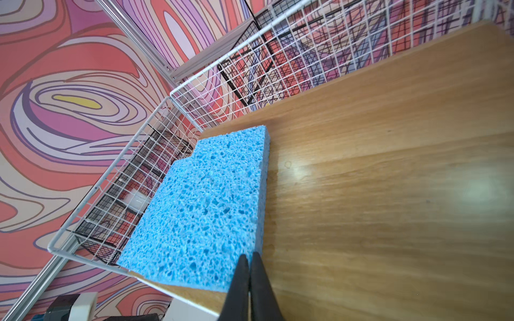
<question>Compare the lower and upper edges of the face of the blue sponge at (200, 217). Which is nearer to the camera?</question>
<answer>The lower edge.</answer>
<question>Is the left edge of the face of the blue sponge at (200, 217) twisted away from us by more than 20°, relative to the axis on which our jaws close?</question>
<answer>Yes.</answer>
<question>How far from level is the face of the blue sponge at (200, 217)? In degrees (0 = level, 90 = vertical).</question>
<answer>3°.</answer>
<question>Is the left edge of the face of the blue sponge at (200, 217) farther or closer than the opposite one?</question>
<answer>Farther.</answer>
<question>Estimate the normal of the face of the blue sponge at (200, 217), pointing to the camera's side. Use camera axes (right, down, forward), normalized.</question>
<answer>[-0.47, -0.59, -0.66]</answer>
